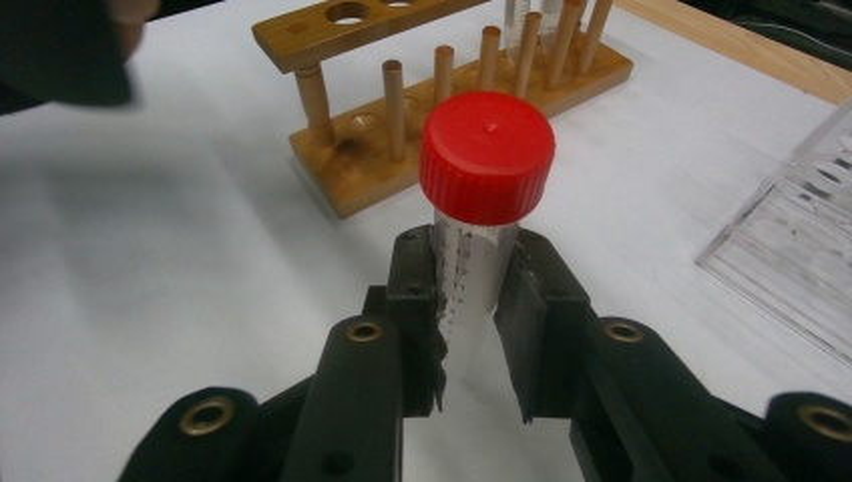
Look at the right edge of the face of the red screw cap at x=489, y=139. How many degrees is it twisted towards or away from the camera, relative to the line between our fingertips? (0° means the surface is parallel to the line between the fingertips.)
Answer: 2° towards
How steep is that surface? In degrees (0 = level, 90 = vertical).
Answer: 3°
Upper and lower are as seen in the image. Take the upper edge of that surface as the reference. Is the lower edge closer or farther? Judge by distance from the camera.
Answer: Closer
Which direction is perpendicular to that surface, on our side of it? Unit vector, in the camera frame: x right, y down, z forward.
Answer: (-0.02, -0.57, -0.82)
